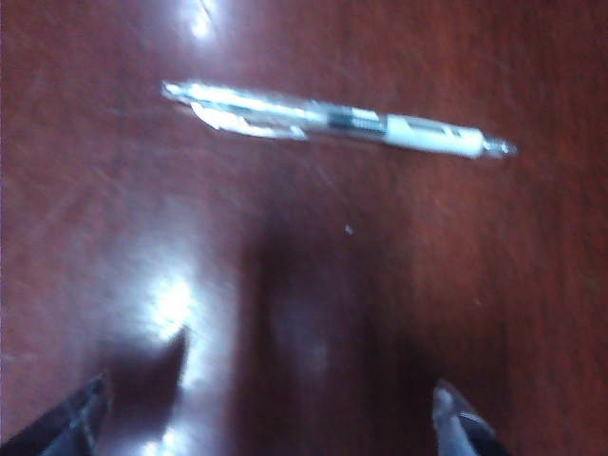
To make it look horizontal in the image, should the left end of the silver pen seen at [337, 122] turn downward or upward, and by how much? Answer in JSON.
{"turn": "down", "degrees": 8}
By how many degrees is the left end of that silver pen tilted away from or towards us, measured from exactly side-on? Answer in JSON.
{"direction": "towards", "degrees": 6}
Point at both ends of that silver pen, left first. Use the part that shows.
[161, 98] and [517, 147]
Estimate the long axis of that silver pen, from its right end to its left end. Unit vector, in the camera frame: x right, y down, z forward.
(-0.99, -0.12, -0.04)
